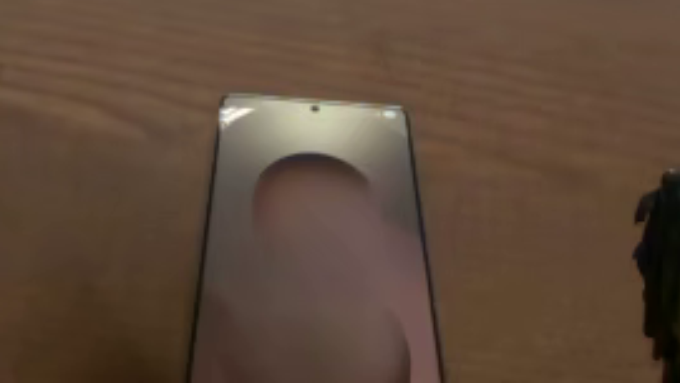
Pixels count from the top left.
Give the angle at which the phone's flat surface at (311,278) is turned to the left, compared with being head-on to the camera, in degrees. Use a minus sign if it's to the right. -10
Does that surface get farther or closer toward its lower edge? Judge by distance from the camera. closer
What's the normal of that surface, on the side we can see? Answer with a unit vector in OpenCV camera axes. [0.16, -0.64, -0.75]
